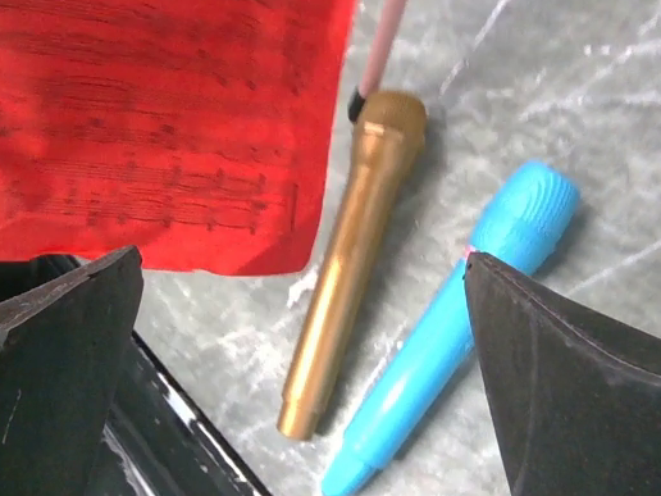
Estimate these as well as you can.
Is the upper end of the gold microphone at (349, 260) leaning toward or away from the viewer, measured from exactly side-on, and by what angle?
Toward by 4°.
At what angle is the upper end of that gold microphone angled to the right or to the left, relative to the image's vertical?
Right by 18°.
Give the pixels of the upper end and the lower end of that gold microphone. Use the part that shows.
(403, 92) and (291, 438)
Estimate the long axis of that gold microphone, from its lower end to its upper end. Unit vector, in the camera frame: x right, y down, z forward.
x=0.31, y=-0.95, z=-0.05
